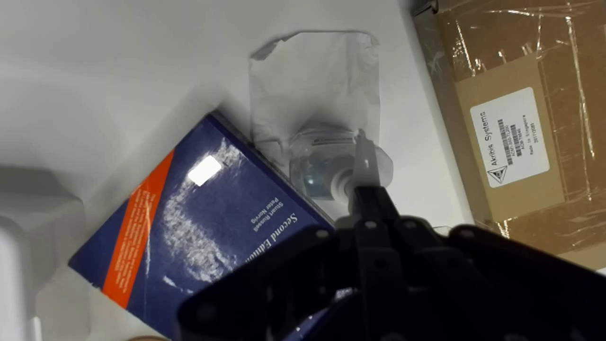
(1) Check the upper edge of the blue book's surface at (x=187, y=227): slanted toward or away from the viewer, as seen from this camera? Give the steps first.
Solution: Normal (right, down, forward): x=0.07, y=0.20, z=-0.98
Result: toward
